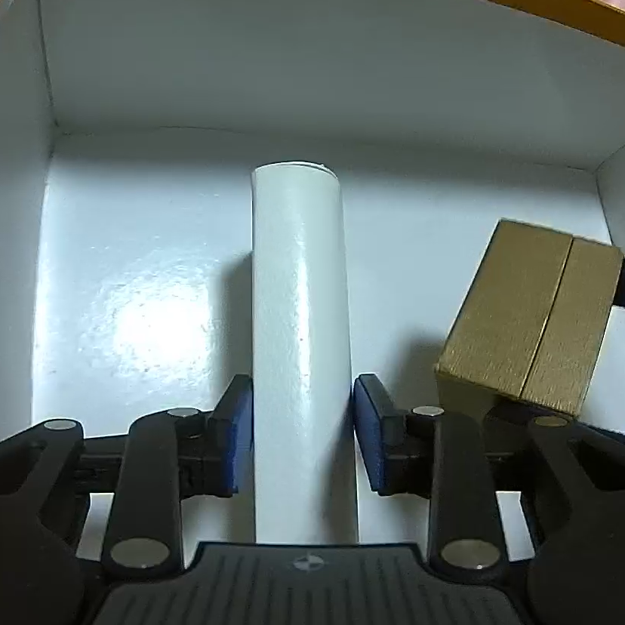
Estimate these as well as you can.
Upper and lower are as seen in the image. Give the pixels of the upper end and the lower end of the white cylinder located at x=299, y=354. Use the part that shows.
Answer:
x=289, y=161 and x=311, y=546
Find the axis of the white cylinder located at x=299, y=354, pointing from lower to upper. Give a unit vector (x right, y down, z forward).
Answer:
x=-0.06, y=-0.94, z=0.33
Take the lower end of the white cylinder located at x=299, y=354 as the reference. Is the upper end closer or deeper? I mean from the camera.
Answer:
deeper
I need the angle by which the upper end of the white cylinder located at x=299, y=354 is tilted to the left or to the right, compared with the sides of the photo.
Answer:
3° left
